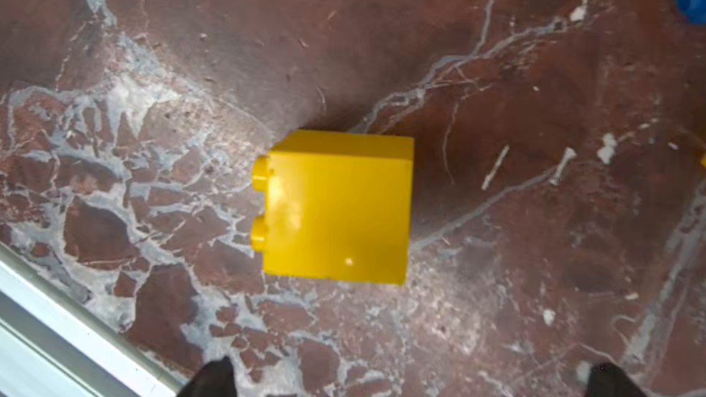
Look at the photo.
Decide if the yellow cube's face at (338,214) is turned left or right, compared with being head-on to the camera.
Left.
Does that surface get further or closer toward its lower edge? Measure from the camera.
Further.
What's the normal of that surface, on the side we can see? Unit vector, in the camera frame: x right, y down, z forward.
(-0.13, 0.28, -0.95)
